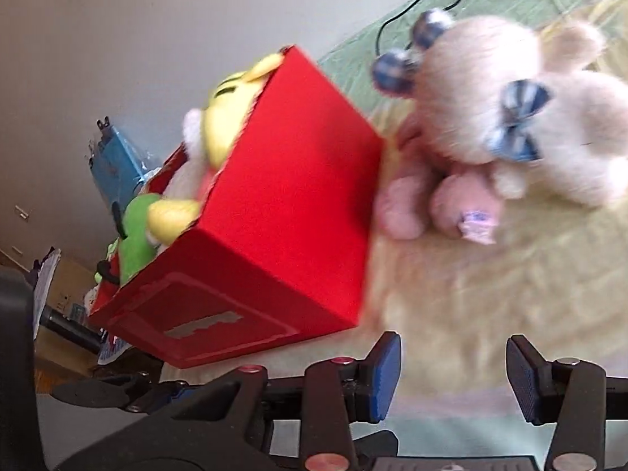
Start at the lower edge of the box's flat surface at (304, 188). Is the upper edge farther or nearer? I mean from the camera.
farther
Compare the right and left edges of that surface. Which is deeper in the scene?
the right edge
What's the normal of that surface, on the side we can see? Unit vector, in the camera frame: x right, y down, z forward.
[0.68, -0.31, -0.67]
